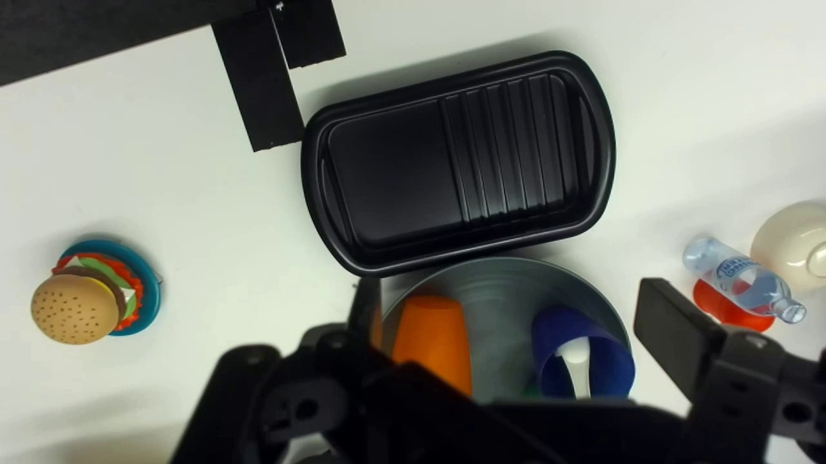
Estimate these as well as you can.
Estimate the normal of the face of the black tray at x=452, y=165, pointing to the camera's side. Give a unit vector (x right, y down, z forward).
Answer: [-0.02, 0.35, -0.94]
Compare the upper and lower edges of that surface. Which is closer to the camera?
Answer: Upper.
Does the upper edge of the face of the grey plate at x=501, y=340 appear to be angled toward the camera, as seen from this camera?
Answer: Yes.
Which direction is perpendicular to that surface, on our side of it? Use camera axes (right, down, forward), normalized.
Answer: [-0.01, 0.33, -0.94]
